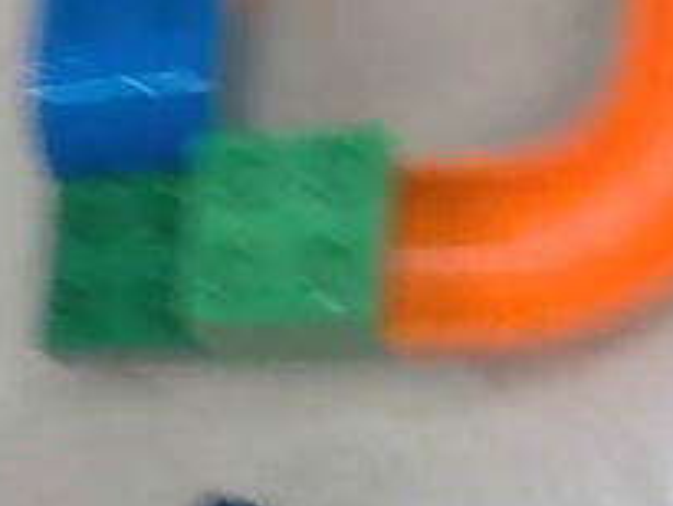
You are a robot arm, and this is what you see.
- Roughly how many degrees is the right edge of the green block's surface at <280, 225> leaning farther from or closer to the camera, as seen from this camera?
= 4° closer to the camera
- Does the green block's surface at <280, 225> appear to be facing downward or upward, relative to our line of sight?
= upward
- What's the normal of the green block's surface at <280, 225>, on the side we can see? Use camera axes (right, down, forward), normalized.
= [-0.04, -0.21, -0.98]
